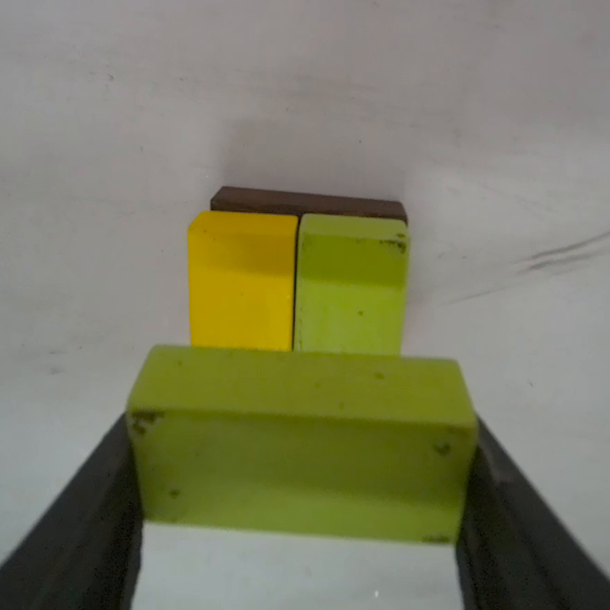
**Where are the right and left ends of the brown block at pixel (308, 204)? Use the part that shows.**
(407, 210) and (211, 198)

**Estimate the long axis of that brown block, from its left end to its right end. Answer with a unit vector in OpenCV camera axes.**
(1.00, 0.05, 0.06)

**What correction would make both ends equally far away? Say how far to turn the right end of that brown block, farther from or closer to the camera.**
turn it closer to the camera by 3°

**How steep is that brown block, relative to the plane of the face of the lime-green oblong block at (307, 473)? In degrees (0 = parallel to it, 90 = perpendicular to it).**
4°

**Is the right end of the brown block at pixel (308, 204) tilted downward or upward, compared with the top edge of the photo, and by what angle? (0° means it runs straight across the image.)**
down by 4°

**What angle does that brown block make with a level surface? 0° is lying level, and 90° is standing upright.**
7°

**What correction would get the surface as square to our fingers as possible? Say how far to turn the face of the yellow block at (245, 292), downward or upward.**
turn it down by 15°

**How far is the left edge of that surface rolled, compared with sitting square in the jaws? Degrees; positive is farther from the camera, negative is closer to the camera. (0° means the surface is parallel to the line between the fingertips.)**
8

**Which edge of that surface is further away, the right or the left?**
left

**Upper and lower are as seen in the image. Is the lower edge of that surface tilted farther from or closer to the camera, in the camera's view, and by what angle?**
farther by 26°

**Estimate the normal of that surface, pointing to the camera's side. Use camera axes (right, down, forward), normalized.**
(-0.10, 0.45, -0.89)

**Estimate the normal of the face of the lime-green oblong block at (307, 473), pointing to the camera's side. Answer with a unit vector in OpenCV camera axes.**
(-0.05, 0.56, -0.83)

